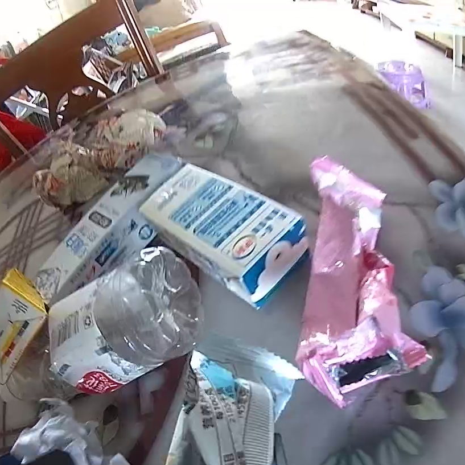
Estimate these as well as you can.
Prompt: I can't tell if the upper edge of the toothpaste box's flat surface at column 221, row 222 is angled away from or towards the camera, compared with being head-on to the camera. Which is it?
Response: Away

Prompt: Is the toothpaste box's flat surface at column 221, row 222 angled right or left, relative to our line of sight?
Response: Left

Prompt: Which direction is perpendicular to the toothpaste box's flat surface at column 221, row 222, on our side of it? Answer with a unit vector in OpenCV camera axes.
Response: x=-0.32, y=-0.62, z=-0.71

